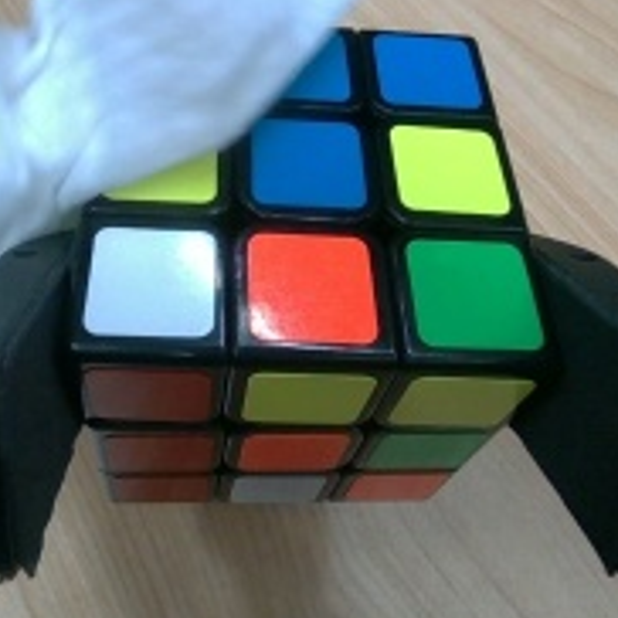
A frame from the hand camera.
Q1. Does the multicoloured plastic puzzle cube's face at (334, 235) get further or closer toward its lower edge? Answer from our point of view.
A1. Closer.

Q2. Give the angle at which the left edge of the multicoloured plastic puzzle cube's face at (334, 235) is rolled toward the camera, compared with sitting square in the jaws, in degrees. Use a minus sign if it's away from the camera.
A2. 4

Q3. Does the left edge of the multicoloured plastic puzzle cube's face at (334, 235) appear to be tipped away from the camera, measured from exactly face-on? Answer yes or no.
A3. No.

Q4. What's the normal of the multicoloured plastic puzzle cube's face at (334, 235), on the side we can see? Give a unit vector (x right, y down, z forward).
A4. [0.19, -0.45, -0.87]

